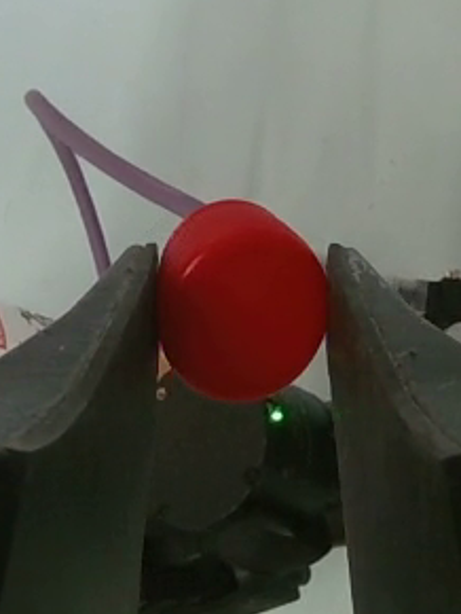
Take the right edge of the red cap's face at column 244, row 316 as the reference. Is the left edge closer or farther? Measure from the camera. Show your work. Normal (right, down, forward): [0.15, 0.25, -0.96]
Result: closer
